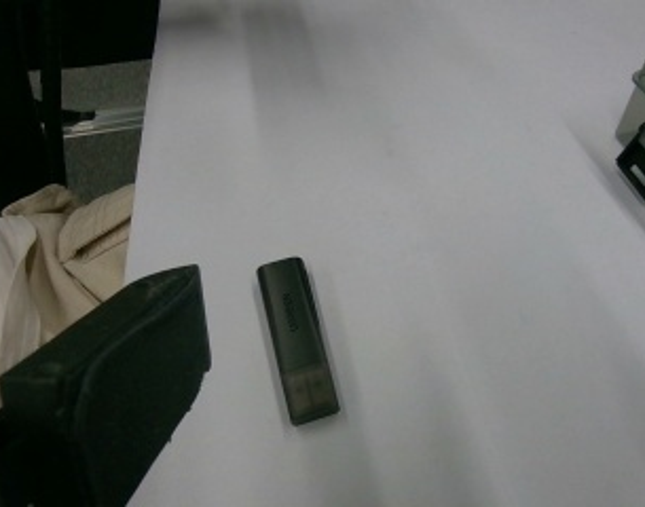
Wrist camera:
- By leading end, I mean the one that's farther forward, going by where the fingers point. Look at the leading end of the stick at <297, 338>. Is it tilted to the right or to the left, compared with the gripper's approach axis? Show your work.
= Ends: upper <278, 260>; lower <317, 419>
Axis, lower to upper (right, down, forward): (-0.24, -0.79, 0.57)
Fingers: (0.13, -0.31, 0.94)
Result: Left
